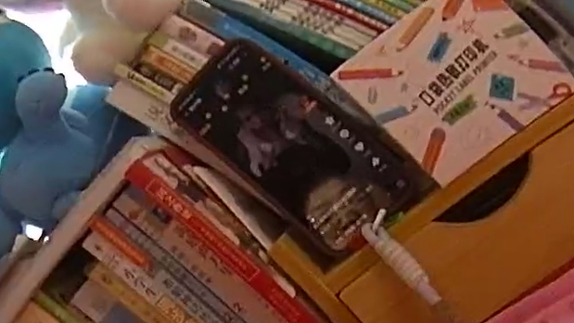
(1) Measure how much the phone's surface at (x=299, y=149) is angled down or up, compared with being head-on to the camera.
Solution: Up by 10°.
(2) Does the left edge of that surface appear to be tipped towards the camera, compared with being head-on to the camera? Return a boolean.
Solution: False
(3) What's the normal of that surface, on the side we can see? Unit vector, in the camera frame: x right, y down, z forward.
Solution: x=-0.26, y=-0.15, z=-0.95
